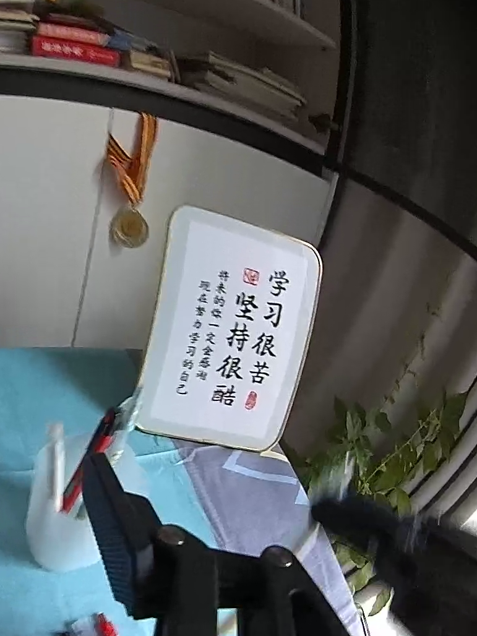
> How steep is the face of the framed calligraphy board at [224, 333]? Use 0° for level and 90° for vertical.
65 deg.
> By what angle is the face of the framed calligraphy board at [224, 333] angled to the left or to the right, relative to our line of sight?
Right by 22 deg.
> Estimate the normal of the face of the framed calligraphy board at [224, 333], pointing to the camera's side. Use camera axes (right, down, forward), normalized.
[0.41, 0.10, -0.91]
